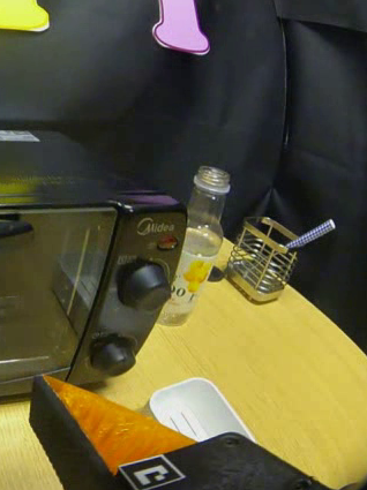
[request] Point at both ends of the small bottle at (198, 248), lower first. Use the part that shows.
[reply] (173, 327) and (213, 167)
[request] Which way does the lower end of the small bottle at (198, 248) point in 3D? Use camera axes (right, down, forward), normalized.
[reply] [-0.21, 0.95, 0.21]
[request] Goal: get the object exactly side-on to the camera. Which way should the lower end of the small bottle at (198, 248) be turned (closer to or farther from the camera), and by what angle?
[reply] turn it 13° closer to the camera
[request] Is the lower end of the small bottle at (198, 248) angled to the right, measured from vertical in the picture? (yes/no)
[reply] no
